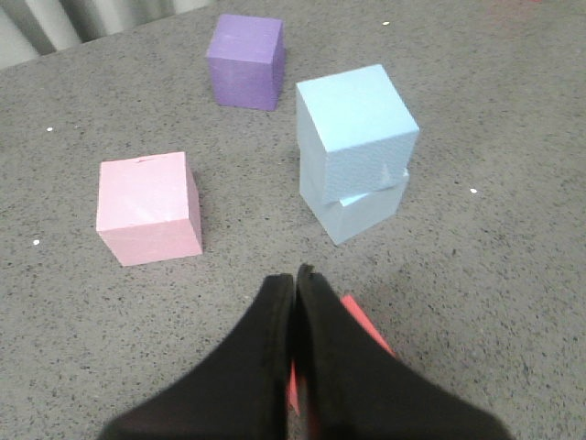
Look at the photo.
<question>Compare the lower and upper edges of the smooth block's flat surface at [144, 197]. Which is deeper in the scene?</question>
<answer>Upper</answer>
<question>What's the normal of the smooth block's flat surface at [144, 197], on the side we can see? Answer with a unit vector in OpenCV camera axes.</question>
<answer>(-0.01, -0.49, -0.87)</answer>
